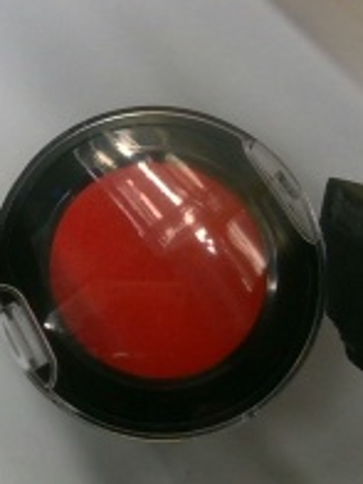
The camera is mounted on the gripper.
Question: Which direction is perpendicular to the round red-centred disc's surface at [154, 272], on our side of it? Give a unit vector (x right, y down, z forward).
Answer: x=0.10, y=-0.21, z=-0.97

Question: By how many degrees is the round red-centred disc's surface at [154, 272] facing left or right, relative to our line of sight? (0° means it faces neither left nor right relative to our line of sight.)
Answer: right by 3 degrees

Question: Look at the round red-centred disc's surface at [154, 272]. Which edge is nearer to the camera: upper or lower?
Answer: lower

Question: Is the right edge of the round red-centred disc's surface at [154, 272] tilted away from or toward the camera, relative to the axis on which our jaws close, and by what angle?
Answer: toward by 3 degrees

